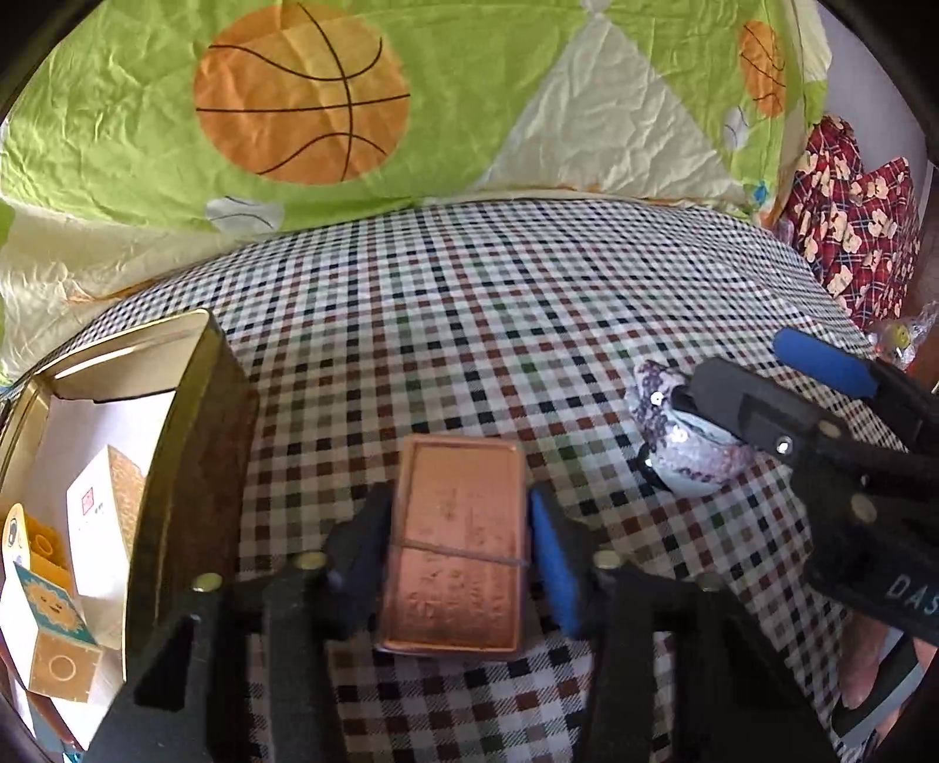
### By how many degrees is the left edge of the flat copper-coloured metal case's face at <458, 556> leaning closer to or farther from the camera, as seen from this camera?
Closer by 1 degree

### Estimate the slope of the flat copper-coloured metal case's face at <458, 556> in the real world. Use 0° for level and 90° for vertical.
6 degrees

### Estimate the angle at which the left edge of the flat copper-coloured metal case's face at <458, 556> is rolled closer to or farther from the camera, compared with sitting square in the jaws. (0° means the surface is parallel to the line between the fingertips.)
0 degrees

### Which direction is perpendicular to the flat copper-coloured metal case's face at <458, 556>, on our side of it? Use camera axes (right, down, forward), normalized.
x=0.04, y=-0.57, z=-0.82

